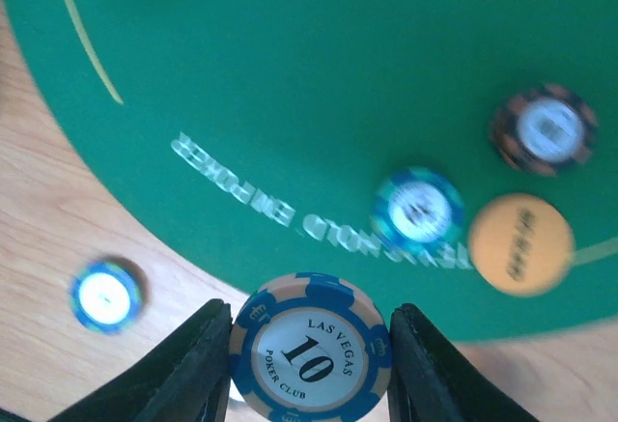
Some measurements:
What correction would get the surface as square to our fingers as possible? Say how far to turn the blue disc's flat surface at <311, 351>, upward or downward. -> Turn it downward by 17°
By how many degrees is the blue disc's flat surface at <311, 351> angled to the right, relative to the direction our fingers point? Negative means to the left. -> -2
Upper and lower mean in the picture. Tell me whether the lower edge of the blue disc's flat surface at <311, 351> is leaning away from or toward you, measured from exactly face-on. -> Away from me
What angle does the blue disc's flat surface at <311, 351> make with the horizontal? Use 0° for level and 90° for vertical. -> 5°
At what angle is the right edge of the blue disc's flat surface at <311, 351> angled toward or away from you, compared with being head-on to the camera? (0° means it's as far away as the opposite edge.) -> Toward me by 3°
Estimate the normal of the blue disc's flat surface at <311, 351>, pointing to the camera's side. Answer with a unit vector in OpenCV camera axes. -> [-0.06, 0.21, -0.98]
